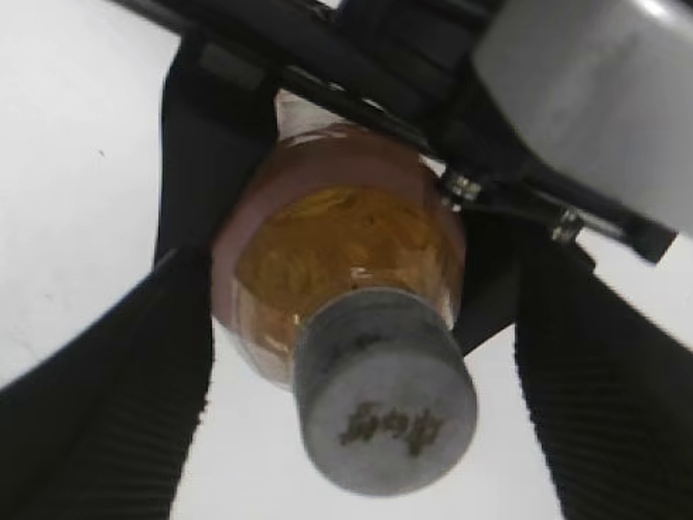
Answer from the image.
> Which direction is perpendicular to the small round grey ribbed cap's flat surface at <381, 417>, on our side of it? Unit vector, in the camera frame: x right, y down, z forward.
[0.17, 0.33, -0.93]
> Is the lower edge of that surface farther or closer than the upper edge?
Farther
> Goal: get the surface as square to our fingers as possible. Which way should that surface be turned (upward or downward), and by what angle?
Turn it 13° downward
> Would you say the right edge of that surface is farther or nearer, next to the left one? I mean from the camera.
Farther
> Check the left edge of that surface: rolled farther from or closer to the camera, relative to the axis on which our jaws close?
Closer to the camera
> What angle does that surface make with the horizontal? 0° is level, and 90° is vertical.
4°
